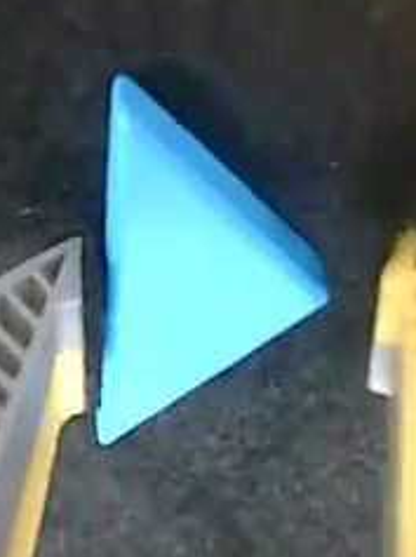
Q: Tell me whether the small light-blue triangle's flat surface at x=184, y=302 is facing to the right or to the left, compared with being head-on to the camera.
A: Left
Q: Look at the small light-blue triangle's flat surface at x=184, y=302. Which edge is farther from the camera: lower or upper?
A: Lower
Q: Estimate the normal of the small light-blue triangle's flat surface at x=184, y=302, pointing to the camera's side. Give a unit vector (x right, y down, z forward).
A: x=-0.15, y=0.54, z=-0.83
